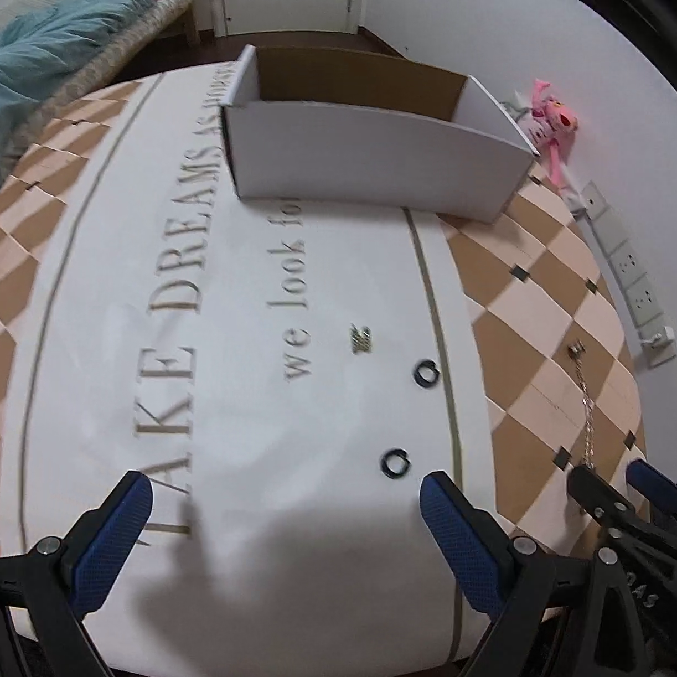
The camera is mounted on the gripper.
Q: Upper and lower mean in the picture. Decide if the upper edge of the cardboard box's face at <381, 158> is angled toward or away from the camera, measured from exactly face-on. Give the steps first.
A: Normal (right, down, forward): [0.03, 0.92, -0.40]
Result: toward
